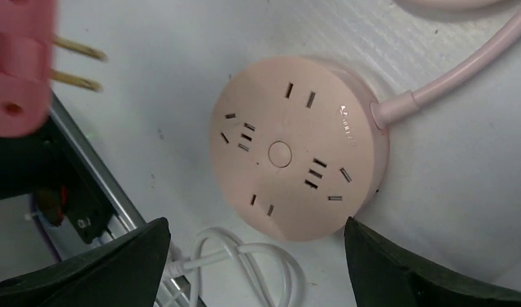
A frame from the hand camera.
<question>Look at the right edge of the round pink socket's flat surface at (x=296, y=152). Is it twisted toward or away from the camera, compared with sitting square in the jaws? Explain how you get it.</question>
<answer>Normal (right, down, forward): (-0.55, 0.18, -0.81)
Line between the fingertips: (1.00, 0.00, -0.03)
Result: toward</answer>
